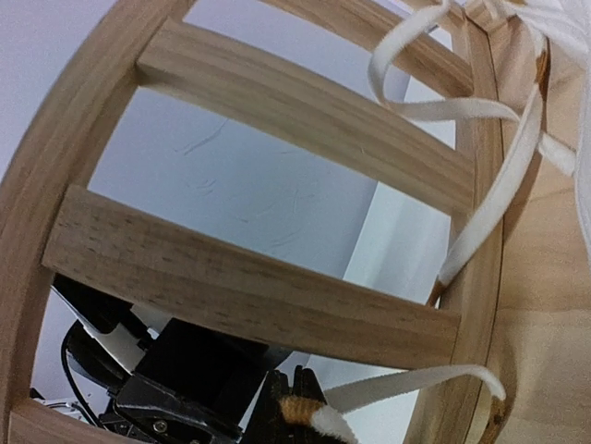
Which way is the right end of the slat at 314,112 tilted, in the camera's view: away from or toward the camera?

away from the camera

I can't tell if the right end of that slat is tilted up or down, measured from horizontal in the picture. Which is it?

down

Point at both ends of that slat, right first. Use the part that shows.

475,199 and 143,47

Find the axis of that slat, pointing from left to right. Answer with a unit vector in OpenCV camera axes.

x=0.90, y=0.34, z=0.25

